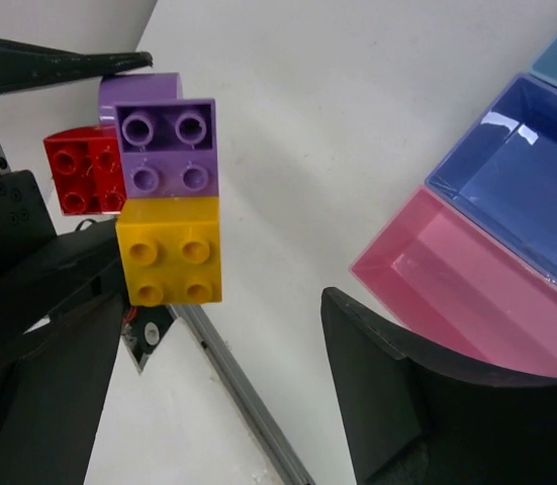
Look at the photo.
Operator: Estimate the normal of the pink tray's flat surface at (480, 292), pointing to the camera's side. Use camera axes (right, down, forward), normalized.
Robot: [-0.58, -0.02, -0.82]
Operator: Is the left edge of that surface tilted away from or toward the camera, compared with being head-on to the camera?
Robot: away from the camera
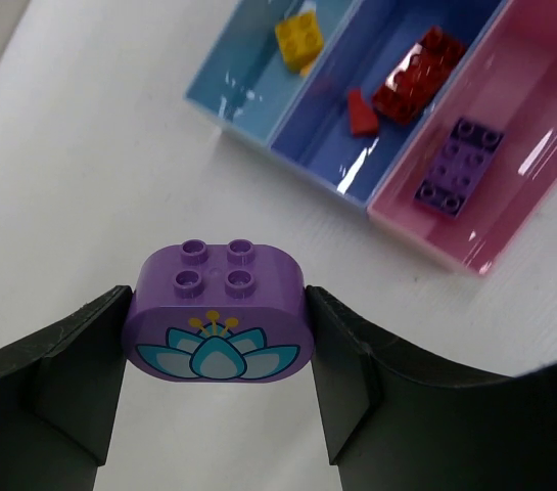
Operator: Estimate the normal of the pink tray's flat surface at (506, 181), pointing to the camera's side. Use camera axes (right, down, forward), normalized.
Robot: [-0.22, -0.06, -0.97]
